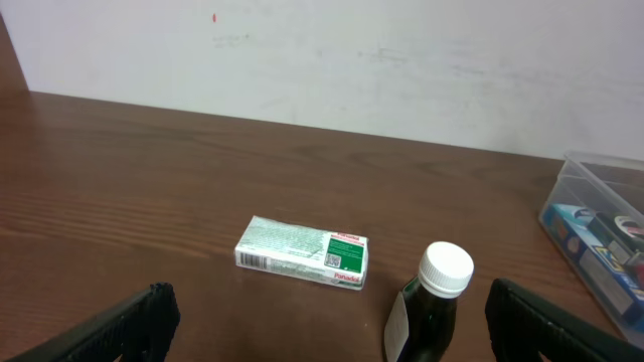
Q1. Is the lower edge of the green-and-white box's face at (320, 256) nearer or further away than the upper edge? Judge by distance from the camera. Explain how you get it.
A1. Normal (right, down, forward): [0.09, -0.79, -0.61]
Result: nearer

